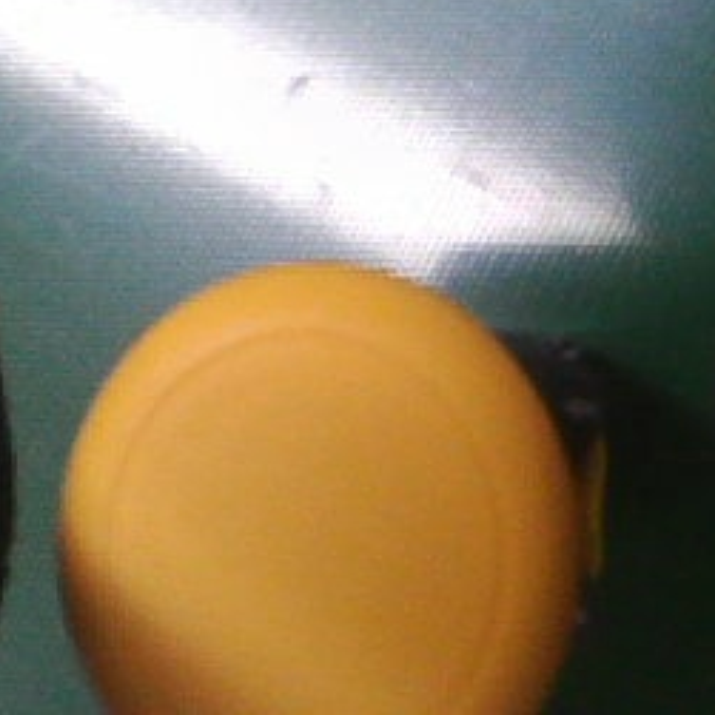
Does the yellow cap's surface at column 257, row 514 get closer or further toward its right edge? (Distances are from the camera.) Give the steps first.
Normal (right, down, forward): x=-0.22, y=-0.09, z=-0.97
Result: closer
